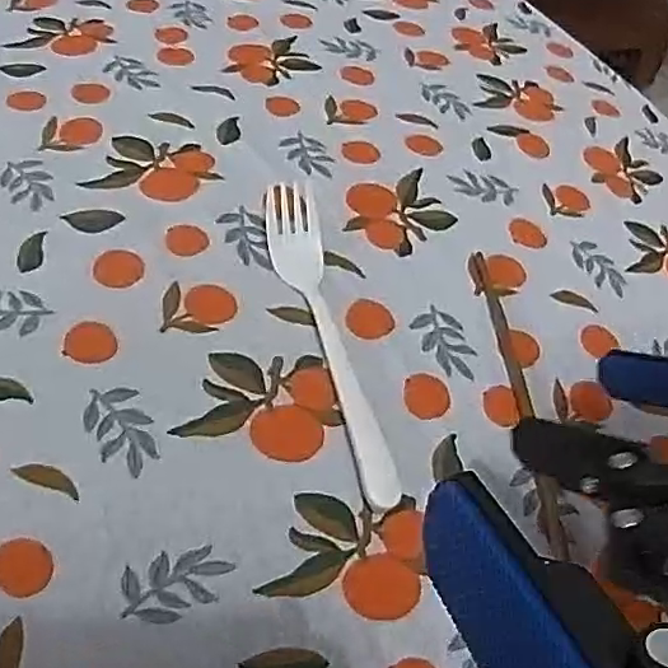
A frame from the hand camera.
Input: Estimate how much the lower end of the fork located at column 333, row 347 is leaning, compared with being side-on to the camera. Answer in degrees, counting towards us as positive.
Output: 36
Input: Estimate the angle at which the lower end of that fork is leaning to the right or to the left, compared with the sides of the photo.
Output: Right by 20°.
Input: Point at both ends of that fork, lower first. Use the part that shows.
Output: column 388, row 511 and column 271, row 185
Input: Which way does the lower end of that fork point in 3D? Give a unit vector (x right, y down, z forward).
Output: x=0.29, y=0.76, z=-0.58
